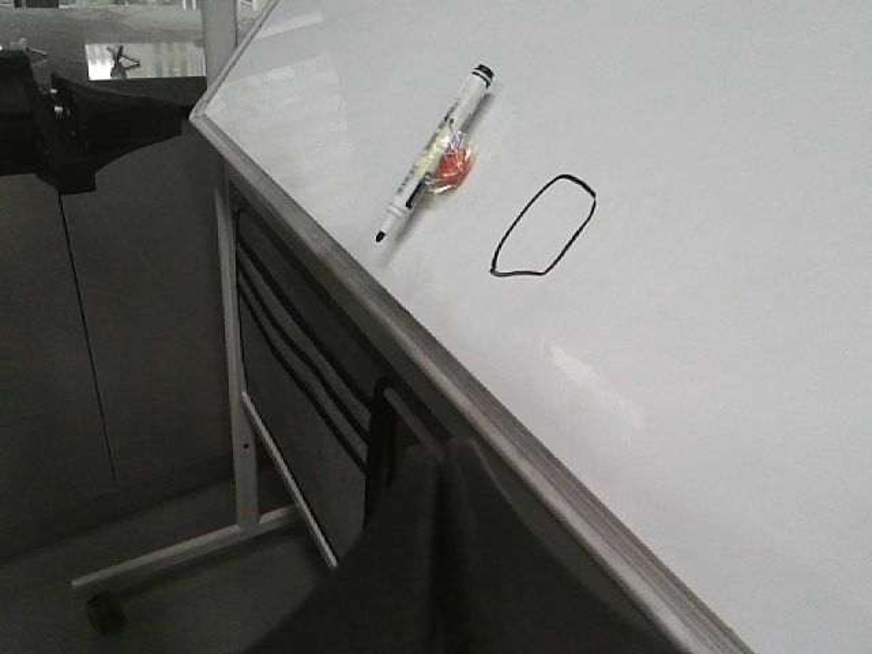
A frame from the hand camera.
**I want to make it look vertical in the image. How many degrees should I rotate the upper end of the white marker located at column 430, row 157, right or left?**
Turn it left by 32 degrees.

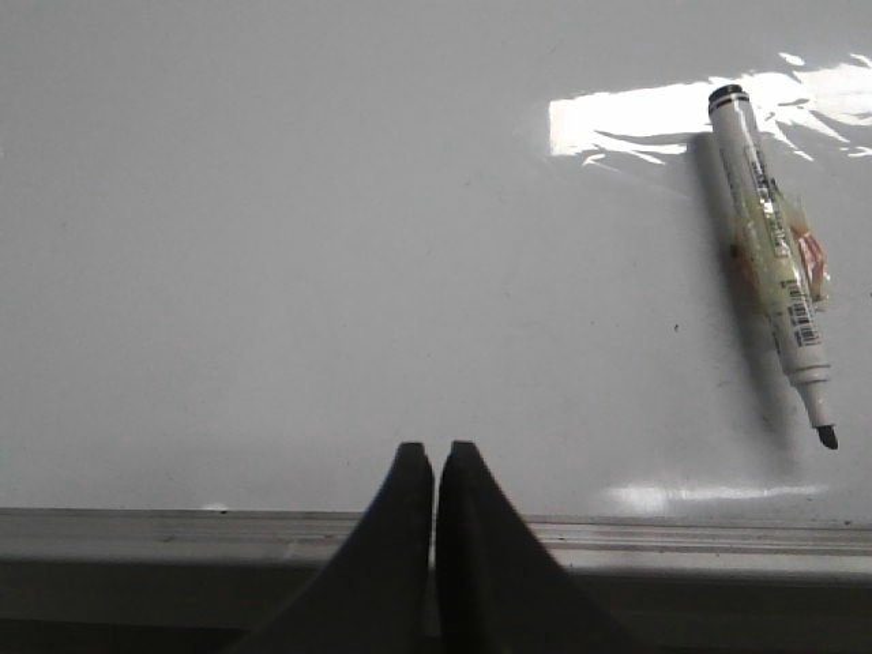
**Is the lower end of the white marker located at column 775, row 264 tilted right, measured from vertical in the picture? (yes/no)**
Yes.

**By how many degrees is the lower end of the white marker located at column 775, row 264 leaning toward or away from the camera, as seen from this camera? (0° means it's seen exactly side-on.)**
Toward the camera by 16 degrees.

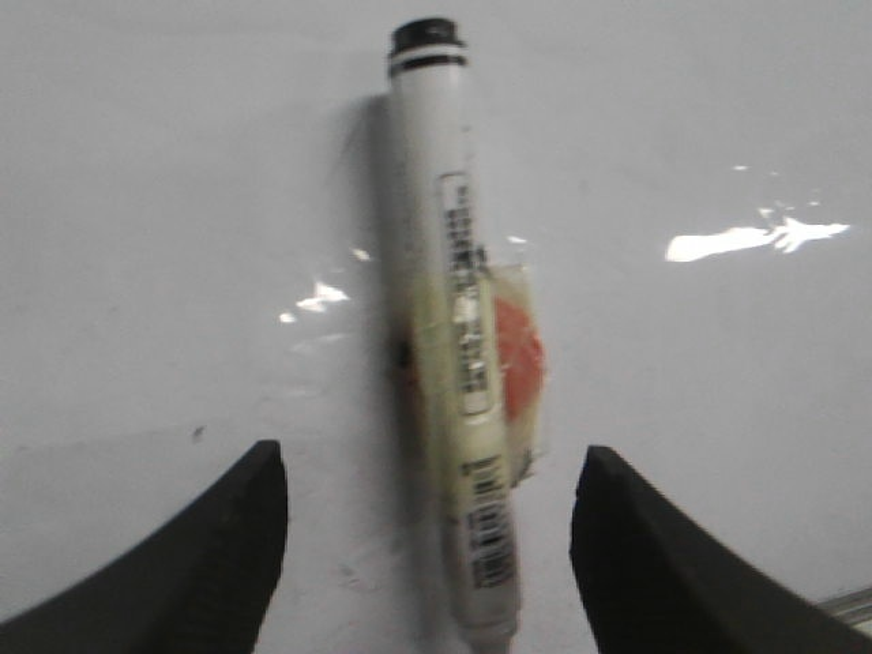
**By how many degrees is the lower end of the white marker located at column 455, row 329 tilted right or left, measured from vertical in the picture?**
Right by 7 degrees.

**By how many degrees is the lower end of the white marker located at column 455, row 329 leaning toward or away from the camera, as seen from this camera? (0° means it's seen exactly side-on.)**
Away from the camera by 3 degrees.

